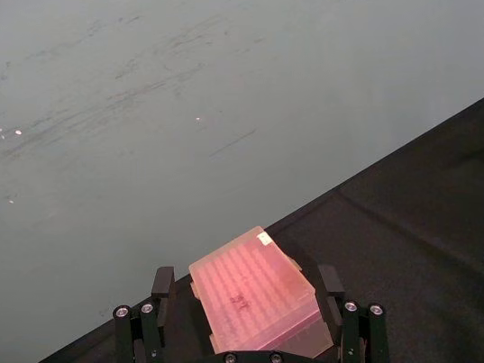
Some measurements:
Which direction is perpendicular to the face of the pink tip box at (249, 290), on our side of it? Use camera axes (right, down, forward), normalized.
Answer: (-0.32, -0.83, -0.46)
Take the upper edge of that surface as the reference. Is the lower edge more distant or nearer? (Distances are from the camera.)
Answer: nearer
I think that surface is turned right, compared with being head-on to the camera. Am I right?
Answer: no
